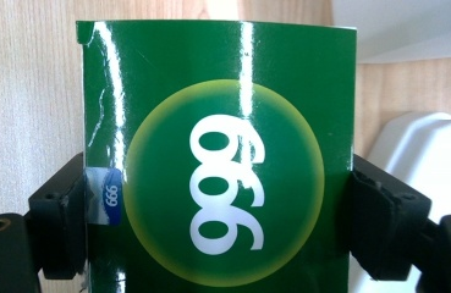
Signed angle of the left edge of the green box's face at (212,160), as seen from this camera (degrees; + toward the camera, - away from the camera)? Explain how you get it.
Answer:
Normal (right, down, forward): (0.18, 0.11, -0.98)
Result: 7
